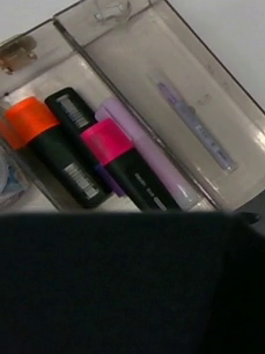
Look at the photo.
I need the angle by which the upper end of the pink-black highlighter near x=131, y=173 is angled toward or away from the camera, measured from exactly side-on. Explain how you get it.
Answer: Ends: upper x=92, y=125; lower x=170, y=218
Axis, lower to upper (right, down, forward): [-0.62, -0.78, 0.08]
Result: away by 5°
